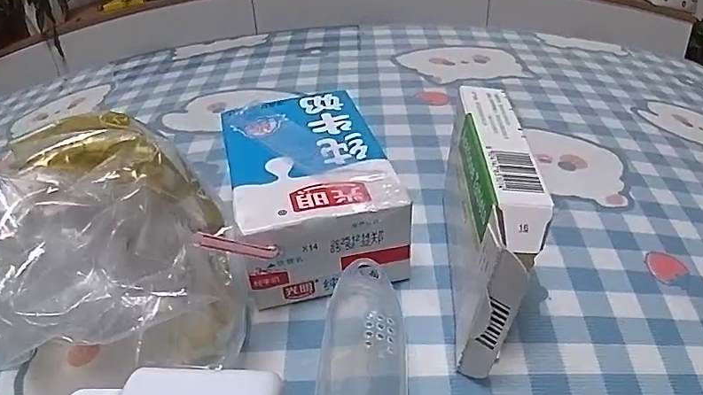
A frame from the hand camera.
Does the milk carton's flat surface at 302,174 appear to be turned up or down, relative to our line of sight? Up
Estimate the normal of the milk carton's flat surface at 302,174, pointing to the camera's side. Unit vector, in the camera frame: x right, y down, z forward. x=-0.06, y=-0.81, z=-0.58
